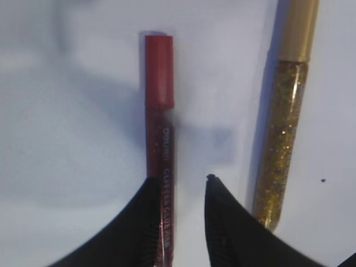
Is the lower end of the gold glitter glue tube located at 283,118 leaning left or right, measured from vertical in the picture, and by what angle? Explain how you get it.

Ends: lower 265,228; upper 303,0
Result: Left by 10°.

